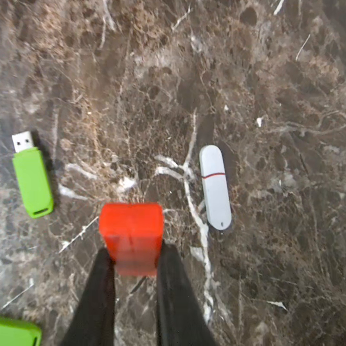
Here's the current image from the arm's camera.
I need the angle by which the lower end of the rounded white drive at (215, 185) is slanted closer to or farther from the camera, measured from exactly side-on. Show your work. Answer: Ends: lower (220, 230); upper (210, 145)
Axis, upper to lower (right, down, forward): [0.10, 0.99, 0.12]
Result: 10° farther
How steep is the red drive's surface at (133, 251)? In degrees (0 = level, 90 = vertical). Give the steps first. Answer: Normal (right, down, forward): [0.06, 0.84, -0.54]
Up: [0.28, 0.10, -0.95]
Result: 52°
